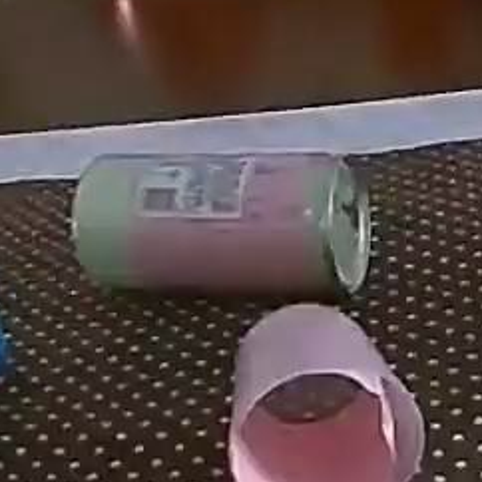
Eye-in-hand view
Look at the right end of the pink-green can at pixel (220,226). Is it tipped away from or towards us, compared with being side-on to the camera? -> Towards
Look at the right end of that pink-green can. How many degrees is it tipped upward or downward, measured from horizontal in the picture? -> 0 degrees
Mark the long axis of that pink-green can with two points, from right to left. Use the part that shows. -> (369,225) and (72,223)
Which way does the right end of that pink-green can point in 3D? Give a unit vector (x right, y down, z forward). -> (0.95, 0.00, -0.32)
